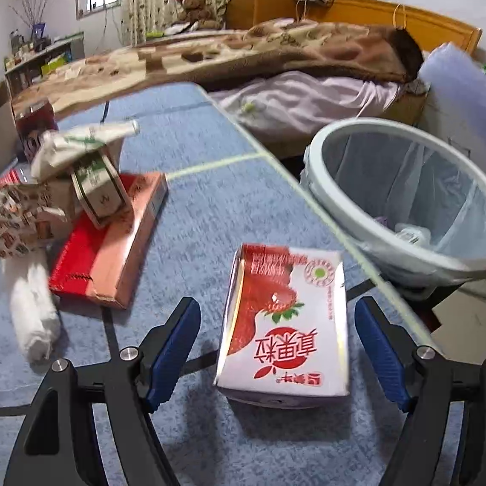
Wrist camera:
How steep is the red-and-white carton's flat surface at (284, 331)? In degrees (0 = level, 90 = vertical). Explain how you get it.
Normal (right, down, forward): (-0.06, -0.64, -0.77)
Up: (-0.03, -0.63, -0.78)
Result: 2°

